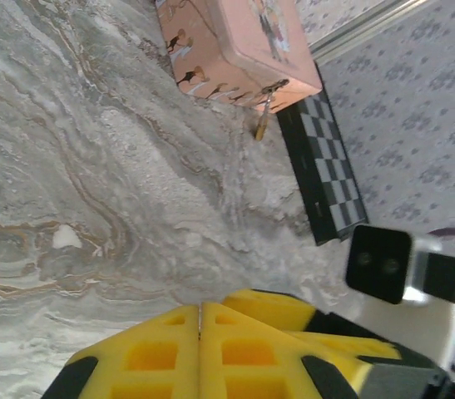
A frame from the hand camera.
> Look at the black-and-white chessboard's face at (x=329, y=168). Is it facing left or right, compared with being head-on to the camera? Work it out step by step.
Normal (right, down, forward): (0.76, -0.27, -0.59)
Result: Right
